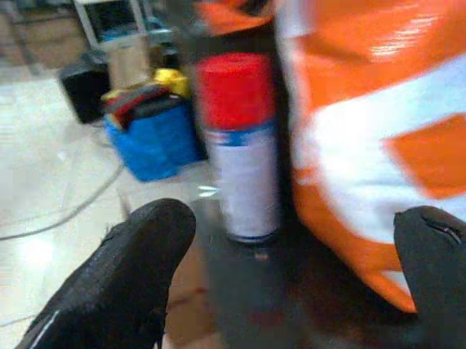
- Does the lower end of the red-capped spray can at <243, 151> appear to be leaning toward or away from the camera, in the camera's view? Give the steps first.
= Ends: lower <256, 242>; upper <230, 53>
Axis, upper to lower (right, down, forward): [0.14, 0.82, 0.55]
Result: Away
